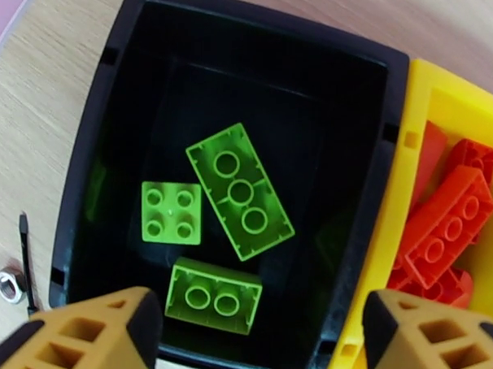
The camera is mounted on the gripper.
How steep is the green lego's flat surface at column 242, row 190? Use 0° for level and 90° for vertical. 5°
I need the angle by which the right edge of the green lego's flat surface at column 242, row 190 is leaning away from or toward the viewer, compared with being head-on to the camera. toward by 3°
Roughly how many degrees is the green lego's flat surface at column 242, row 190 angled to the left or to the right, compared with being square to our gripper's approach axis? left by 1°
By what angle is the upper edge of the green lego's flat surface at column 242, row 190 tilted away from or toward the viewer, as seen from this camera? toward by 6°
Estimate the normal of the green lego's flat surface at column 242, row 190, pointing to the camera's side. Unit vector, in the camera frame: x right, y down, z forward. (-0.04, 0.09, -1.00)
